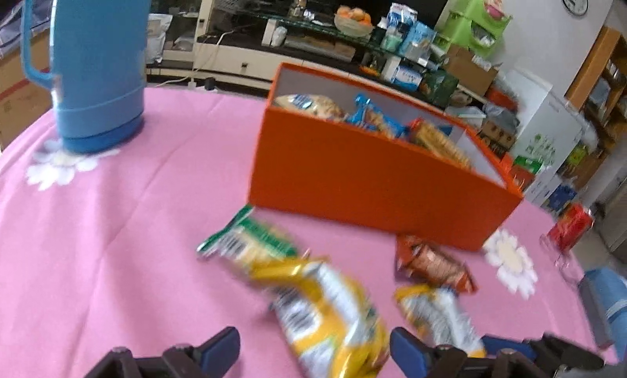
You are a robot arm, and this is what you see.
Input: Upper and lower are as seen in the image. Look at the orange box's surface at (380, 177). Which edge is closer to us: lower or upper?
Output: The upper edge
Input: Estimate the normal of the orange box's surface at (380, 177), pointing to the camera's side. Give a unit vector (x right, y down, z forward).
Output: [0.00, 0.60, -0.80]
